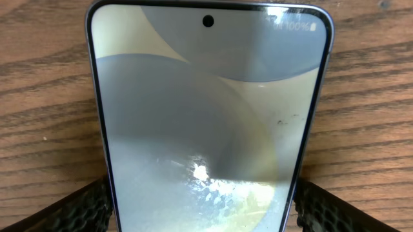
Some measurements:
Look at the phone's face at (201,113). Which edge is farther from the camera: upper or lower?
Lower.
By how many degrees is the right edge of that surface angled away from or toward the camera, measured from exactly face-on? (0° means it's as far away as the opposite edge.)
3° toward.
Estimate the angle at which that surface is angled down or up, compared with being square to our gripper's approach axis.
5° up.
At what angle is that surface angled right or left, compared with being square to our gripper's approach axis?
1° left.
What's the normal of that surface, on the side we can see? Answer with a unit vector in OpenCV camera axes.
x=-0.02, y=0.36, z=-0.93
